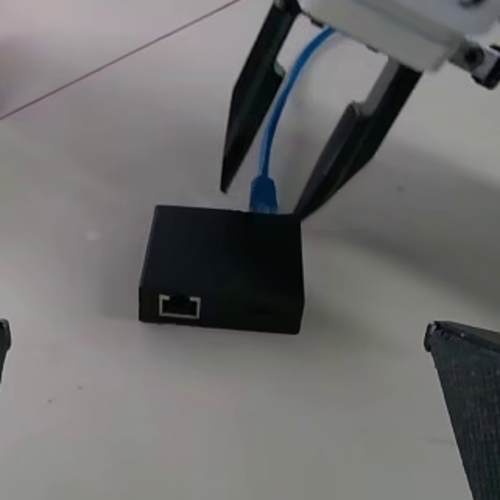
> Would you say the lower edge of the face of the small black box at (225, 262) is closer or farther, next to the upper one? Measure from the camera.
closer
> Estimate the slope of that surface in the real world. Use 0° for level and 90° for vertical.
2 deg
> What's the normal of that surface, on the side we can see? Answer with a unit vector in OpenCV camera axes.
x=0.12, y=-0.68, z=-0.73
